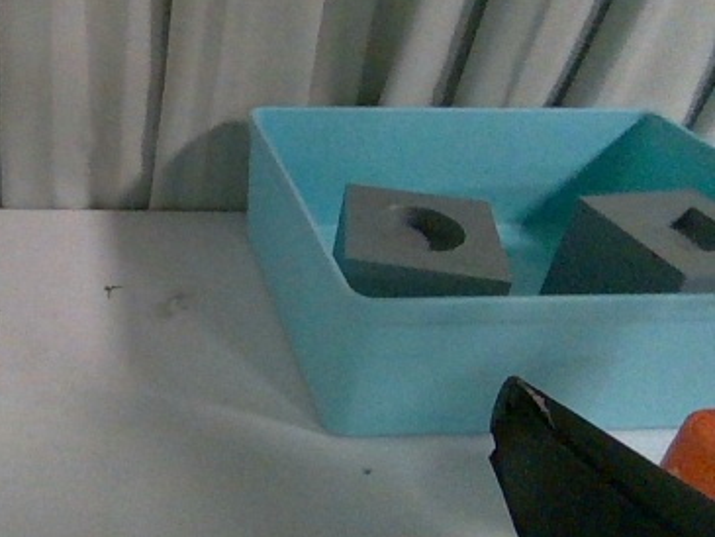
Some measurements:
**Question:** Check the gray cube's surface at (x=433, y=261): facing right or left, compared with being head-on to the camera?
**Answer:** Right

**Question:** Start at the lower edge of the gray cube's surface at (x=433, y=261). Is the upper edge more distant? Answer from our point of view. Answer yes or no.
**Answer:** Yes

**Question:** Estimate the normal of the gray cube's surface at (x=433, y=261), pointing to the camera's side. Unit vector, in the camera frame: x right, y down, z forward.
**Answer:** x=0.20, y=-0.81, z=-0.56

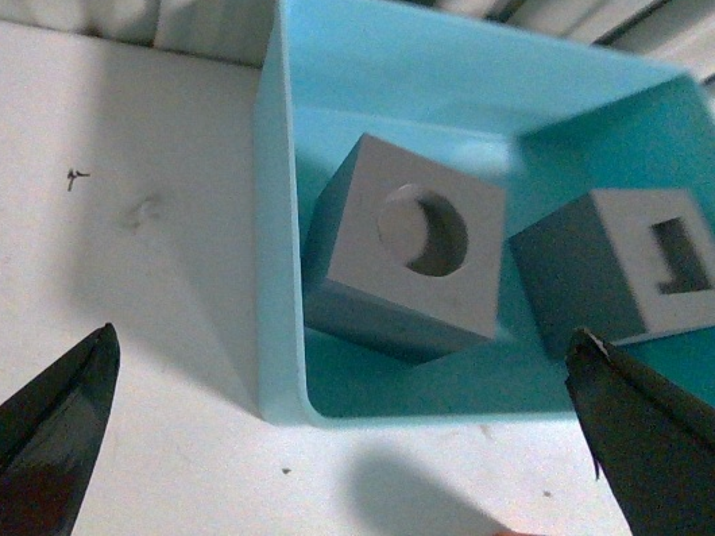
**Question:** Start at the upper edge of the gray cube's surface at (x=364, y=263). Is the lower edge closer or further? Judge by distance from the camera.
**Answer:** Closer

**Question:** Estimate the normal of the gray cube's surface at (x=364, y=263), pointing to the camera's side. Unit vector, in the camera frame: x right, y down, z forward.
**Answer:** x=0.39, y=-0.33, z=-0.86

